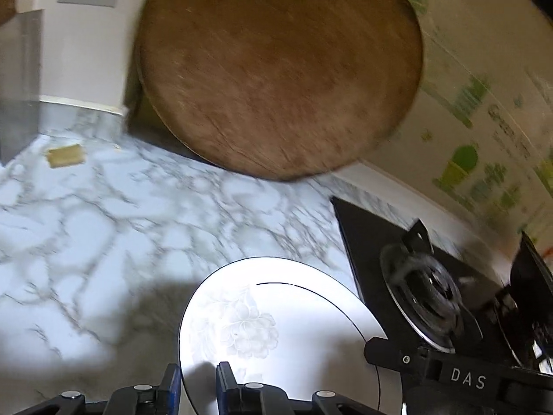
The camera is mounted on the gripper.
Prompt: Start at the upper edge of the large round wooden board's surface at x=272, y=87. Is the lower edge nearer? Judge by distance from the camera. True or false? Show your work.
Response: Normal (right, down, forward): x=0.17, y=0.66, z=-0.73
Result: False.

